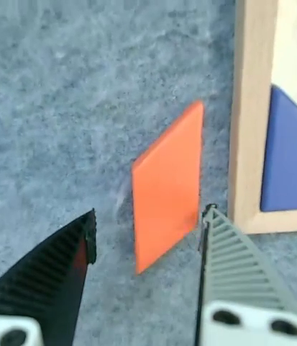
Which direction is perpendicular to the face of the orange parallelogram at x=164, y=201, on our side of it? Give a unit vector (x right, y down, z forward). [0.10, 0.41, -0.91]
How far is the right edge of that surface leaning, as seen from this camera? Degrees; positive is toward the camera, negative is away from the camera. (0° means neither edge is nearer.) -9
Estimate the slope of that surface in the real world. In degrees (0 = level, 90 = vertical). 2°.
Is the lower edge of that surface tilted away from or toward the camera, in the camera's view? Away.
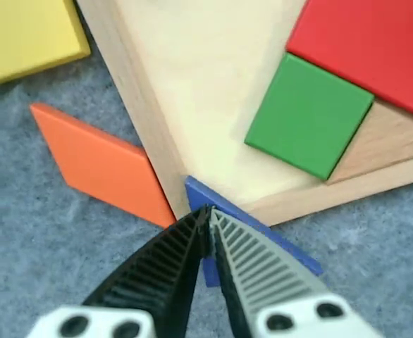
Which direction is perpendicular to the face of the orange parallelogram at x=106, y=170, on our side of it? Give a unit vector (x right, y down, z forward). [-0.11, 0.29, -0.95]
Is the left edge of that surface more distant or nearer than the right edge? More distant.
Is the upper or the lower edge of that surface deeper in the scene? Lower.
